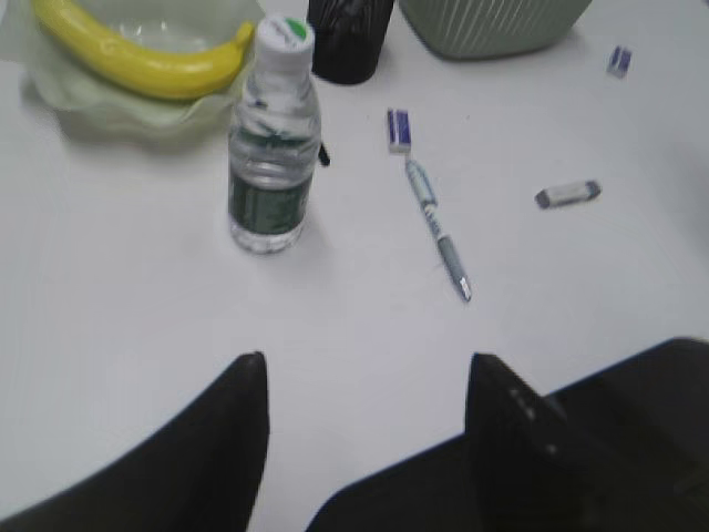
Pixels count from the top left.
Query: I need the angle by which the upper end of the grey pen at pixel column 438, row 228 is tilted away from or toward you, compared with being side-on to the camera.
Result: 29° away.
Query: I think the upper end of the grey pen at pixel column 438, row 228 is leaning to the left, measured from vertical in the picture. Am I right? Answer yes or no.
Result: Yes.
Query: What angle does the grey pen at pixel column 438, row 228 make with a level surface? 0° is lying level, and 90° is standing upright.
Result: 1°.
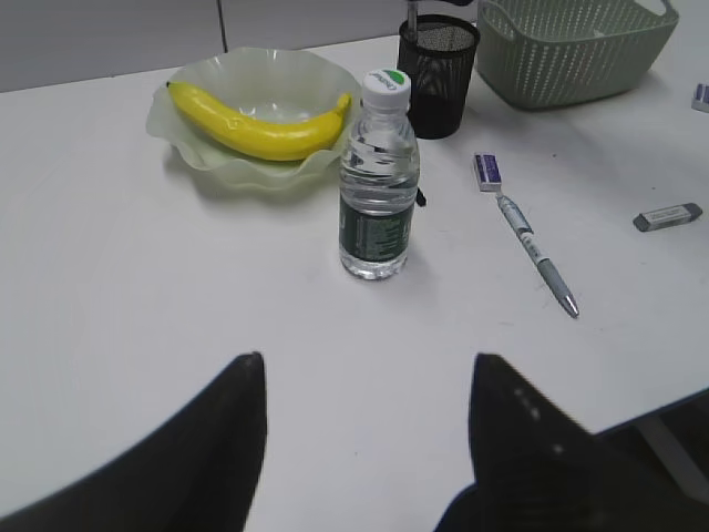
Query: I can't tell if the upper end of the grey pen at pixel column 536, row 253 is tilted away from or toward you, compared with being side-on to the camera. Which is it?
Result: Away.
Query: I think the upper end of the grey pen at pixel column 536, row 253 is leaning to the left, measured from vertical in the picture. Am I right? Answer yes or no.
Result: Yes.
